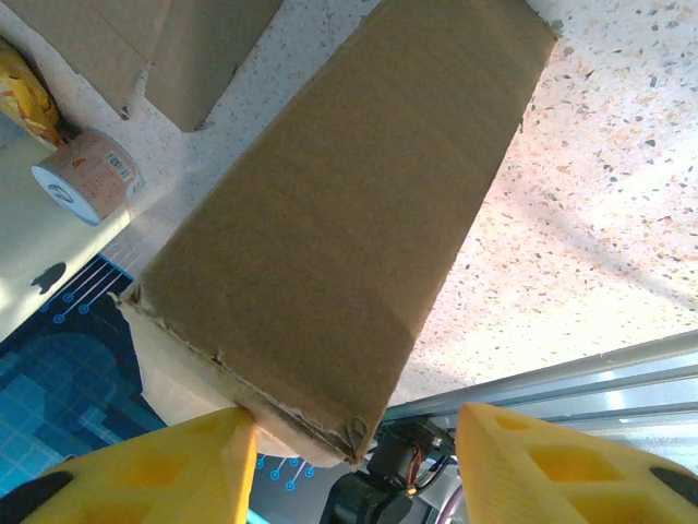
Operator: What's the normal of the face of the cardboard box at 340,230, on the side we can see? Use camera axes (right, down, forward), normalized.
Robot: [0.44, -0.24, -0.86]
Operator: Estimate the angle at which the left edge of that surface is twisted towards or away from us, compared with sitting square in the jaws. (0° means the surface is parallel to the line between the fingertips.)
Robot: 27 degrees towards us
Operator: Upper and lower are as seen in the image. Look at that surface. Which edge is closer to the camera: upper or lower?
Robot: the lower edge
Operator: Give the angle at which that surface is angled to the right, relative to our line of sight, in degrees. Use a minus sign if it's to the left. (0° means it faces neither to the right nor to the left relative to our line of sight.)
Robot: 26
